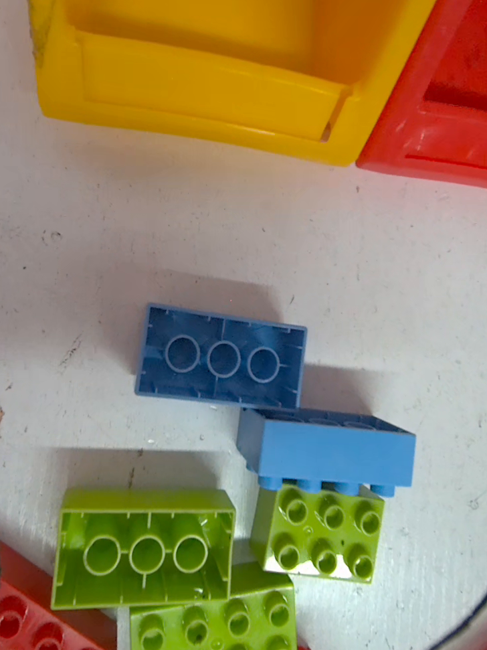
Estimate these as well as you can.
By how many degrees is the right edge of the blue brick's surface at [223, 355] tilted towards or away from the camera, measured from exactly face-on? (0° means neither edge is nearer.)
away from the camera by 15°
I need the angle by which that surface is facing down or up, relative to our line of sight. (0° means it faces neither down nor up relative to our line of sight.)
down by 5°
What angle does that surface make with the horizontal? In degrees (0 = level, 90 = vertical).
2°
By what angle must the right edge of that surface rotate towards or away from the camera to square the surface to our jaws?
turn it towards the camera by 13°
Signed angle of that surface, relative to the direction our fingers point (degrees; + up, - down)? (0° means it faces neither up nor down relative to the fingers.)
30
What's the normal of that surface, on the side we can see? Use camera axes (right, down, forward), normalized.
x=0.30, y=0.03, z=-0.95
